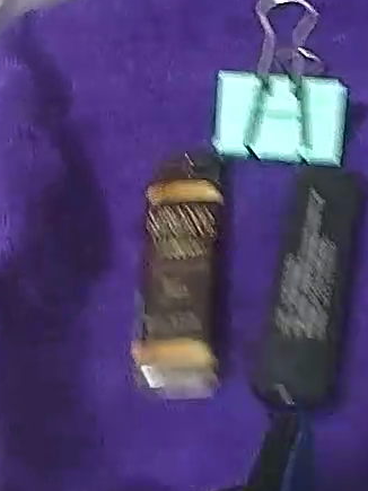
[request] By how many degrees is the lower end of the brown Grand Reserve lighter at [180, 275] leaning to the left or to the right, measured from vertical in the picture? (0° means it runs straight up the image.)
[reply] 3 degrees left.
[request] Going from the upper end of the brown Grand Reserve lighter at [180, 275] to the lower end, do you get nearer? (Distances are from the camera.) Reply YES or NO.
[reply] YES
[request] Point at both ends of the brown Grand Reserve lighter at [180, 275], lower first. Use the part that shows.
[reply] [175, 398] and [189, 152]
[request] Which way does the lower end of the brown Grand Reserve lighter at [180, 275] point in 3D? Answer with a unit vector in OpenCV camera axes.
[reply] x=-0.05, y=0.80, z=-0.59
